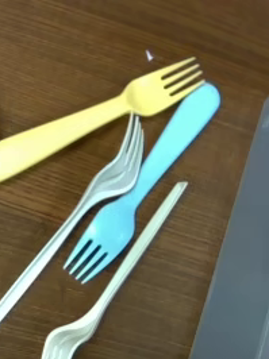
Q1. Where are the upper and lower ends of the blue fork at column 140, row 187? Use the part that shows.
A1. column 213, row 85 and column 76, row 278

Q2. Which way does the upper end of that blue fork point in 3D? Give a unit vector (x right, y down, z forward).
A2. (0.51, -0.73, 0.46)

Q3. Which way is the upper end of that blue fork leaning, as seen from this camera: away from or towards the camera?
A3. away

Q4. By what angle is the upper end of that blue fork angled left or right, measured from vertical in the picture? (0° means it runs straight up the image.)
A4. right by 35°

